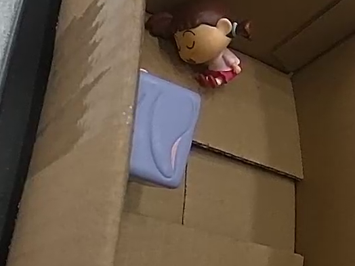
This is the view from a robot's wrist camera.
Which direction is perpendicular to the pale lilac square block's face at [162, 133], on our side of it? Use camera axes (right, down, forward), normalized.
x=0.53, y=-0.21, z=-0.82
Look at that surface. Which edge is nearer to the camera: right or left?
the left edge
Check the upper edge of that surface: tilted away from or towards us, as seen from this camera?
away from us
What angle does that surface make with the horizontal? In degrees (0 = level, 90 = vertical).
10 deg
